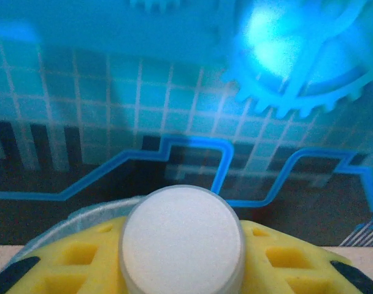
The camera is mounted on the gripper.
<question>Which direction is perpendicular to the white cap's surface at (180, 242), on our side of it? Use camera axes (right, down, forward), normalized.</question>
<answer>(0.06, -0.69, -0.72)</answer>
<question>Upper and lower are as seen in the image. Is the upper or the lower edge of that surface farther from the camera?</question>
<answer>upper</answer>
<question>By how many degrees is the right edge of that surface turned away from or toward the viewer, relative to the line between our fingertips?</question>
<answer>away by 3°</answer>
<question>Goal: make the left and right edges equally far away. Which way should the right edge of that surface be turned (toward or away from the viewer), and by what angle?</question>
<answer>turn it toward the viewer by 2°</answer>
